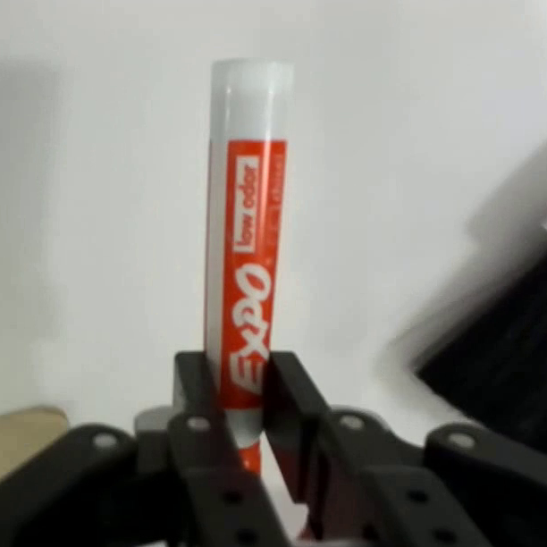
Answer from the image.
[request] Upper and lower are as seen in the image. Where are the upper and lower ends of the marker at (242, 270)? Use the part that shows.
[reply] (250, 58) and (235, 471)
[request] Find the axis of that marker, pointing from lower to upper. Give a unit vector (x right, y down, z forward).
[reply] x=0.04, y=-0.97, z=-0.26
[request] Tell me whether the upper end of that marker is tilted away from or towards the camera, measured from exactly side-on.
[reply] towards
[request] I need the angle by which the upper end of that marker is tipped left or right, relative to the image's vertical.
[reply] right by 2 deg
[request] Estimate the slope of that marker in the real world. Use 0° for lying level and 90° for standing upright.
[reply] 3 deg
